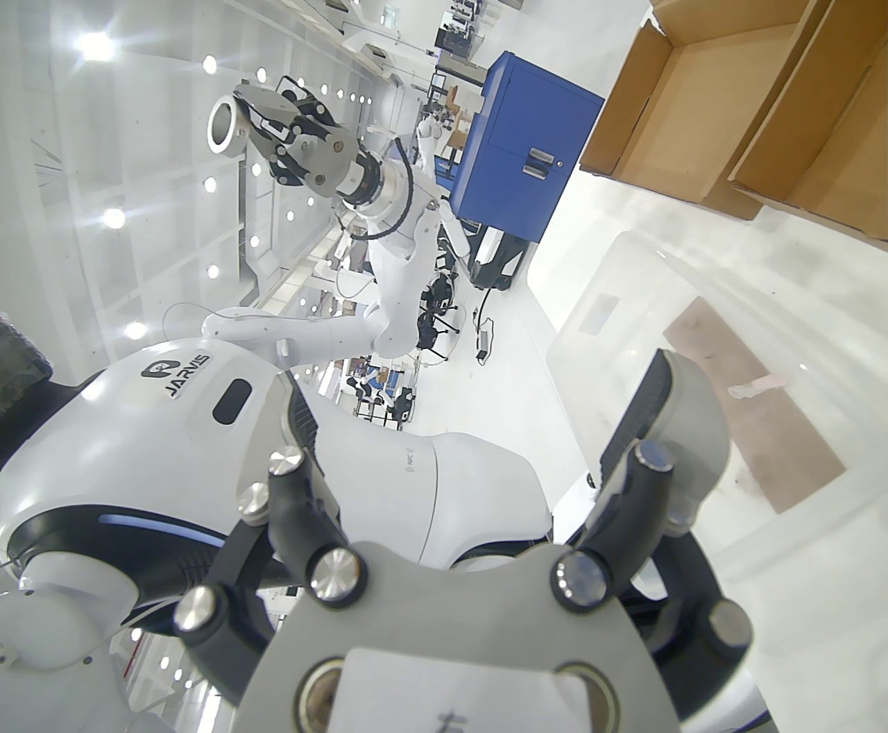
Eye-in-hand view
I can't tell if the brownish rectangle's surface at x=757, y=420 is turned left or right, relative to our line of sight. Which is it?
Left

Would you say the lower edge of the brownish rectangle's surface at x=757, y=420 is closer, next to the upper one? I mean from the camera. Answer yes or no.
Yes

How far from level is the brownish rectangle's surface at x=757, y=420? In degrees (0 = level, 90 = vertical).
1 degree

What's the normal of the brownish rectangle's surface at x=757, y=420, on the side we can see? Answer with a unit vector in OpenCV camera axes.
x=-0.94, y=-0.23, z=-0.24

